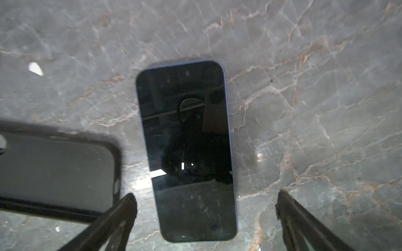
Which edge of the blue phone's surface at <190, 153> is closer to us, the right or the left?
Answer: the right edge
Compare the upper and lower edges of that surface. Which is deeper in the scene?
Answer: the lower edge
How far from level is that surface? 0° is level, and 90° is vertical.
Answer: 1 degree
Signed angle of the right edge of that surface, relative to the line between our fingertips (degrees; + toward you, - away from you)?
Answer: 3
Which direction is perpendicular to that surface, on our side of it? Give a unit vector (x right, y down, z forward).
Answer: (-0.08, 0.18, -0.98)
